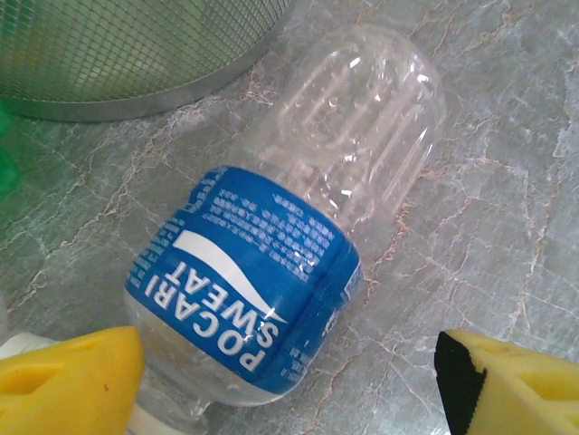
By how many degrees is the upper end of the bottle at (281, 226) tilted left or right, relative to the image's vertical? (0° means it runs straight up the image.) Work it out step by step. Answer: Ends: upper (408, 42); lower (150, 417)
Result: right by 35 degrees
